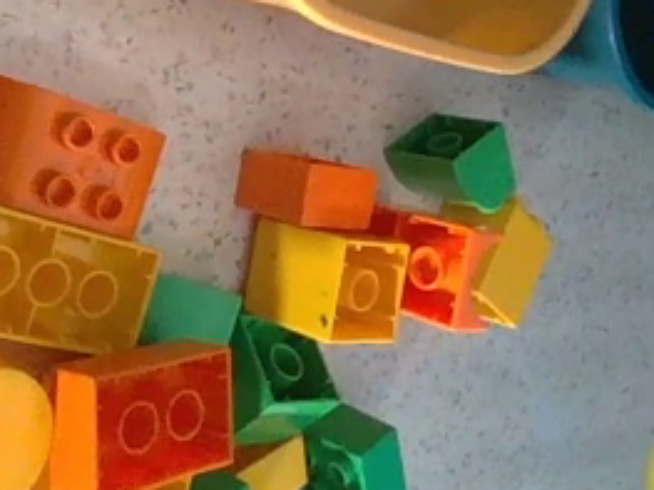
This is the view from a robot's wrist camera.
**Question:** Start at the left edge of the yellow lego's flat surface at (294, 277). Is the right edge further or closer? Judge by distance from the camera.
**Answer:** closer

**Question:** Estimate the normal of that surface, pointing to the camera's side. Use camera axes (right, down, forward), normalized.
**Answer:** x=-0.68, y=-0.04, z=-0.73

